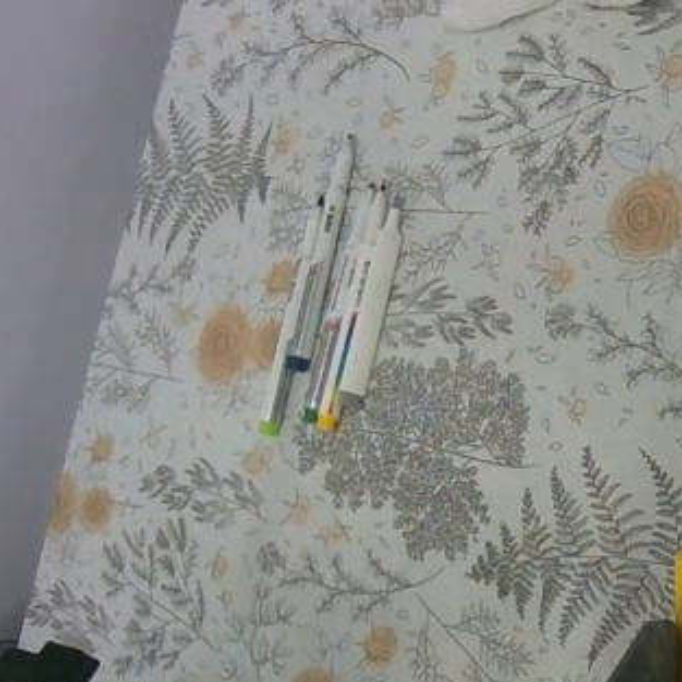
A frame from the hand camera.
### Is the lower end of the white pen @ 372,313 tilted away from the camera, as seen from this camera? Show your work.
Ends: lower 346,416; upper 399,208
Axis, upper to lower (right, down, forward): (-0.26, 0.96, -0.11)
Result: no

